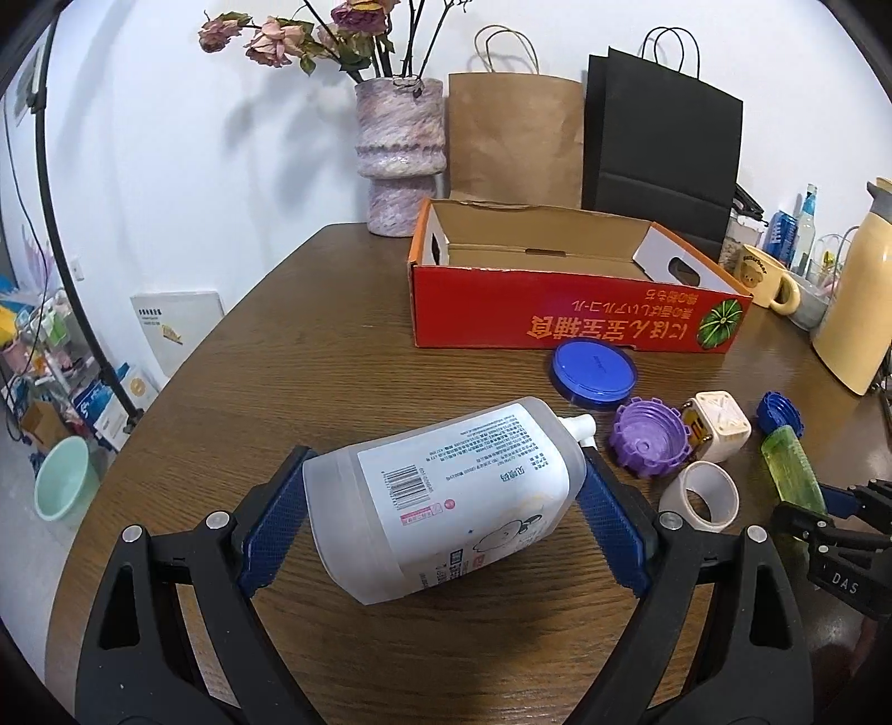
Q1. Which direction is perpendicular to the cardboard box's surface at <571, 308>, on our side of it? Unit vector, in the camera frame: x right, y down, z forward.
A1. (0.00, 0.67, -0.74)

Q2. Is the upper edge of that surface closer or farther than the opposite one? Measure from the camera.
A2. Closer

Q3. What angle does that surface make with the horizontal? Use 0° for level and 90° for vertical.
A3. 87°

